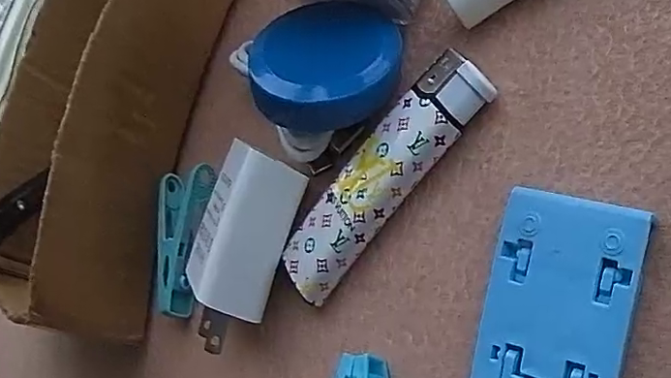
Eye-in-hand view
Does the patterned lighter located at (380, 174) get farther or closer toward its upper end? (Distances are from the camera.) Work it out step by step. Ends: upper (474, 65); lower (296, 291)
Axis, lower to upper (right, down, forward): (0.61, -0.75, -0.26)
Result: Closer.
